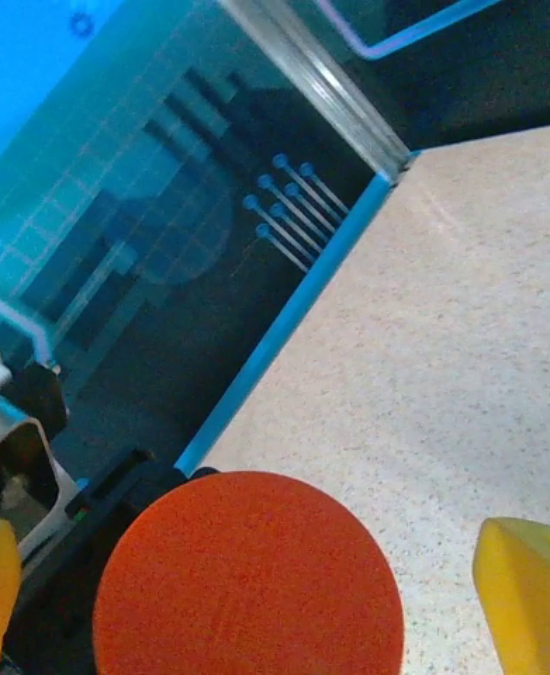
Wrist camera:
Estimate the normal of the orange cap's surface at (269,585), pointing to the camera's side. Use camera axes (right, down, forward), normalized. [0.07, -0.58, -0.81]
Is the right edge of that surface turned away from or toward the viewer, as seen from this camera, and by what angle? away from the viewer by 4°
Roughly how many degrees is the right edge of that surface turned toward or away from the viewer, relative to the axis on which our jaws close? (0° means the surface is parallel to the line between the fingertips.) away from the viewer by 2°
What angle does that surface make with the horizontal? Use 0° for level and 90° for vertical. 50°
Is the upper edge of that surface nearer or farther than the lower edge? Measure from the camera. farther
